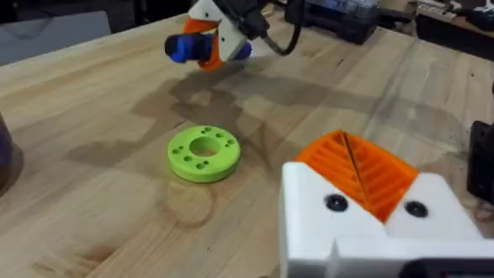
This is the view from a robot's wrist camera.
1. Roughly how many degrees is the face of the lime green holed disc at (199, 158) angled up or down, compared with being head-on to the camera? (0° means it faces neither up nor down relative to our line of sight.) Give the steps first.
Normal (right, down, forward): [0.10, -0.75, -0.65]
Result: 45 deg up
